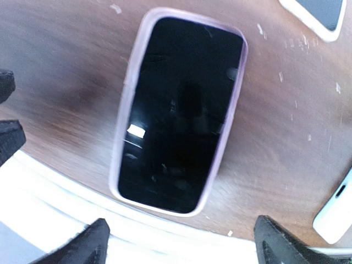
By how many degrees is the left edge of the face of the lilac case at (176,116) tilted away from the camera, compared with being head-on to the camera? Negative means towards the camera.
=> 0
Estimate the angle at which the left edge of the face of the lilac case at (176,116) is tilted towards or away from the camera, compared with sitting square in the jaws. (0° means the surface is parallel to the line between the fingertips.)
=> 1 degree towards
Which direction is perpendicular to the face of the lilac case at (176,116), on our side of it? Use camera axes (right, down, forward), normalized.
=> [-0.01, 0.17, -0.99]
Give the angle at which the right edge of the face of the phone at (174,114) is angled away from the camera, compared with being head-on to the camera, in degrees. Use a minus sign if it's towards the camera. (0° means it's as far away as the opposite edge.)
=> -1
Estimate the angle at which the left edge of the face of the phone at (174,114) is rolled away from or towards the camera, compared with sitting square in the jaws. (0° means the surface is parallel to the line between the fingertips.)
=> 1 degree towards
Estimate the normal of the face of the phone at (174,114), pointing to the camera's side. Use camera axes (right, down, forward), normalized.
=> [-0.01, 0.17, -0.99]
